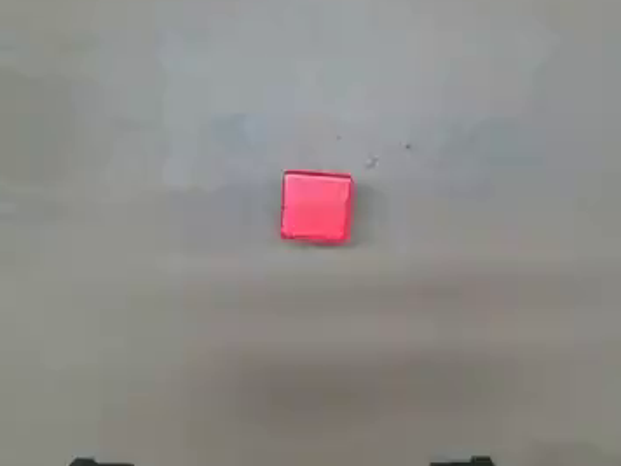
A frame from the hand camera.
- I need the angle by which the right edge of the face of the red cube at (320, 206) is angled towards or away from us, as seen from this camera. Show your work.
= Normal (right, down, forward): (-0.05, 0.26, -0.96)
Result: towards us by 2°
